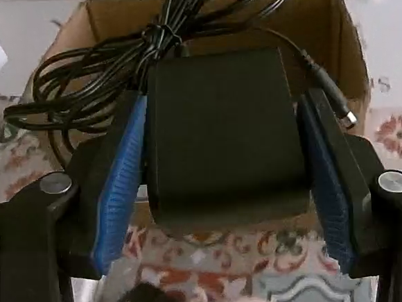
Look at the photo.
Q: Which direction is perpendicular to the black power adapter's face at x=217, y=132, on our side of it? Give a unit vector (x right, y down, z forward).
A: x=-0.11, y=-0.47, z=-0.88
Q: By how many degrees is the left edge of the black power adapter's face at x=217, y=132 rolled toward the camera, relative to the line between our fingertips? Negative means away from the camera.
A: -4
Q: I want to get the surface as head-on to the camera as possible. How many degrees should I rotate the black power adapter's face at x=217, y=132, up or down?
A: turn it down by 30°
